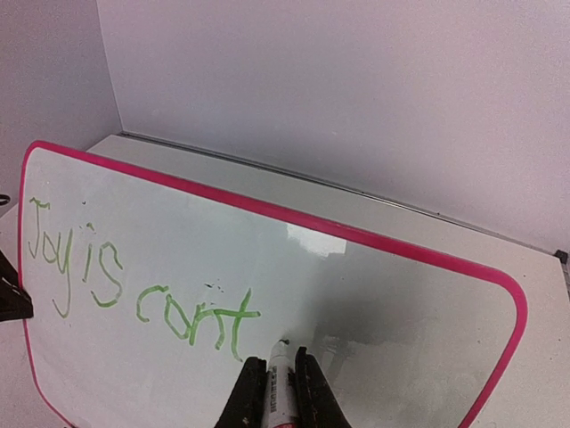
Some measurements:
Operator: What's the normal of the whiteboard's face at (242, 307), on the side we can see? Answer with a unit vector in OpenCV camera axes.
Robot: [-0.24, 0.06, -0.97]
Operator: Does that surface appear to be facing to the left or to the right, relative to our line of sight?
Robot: Left.
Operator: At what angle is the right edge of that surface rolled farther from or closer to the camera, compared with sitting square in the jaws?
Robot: Closer by 15 degrees.
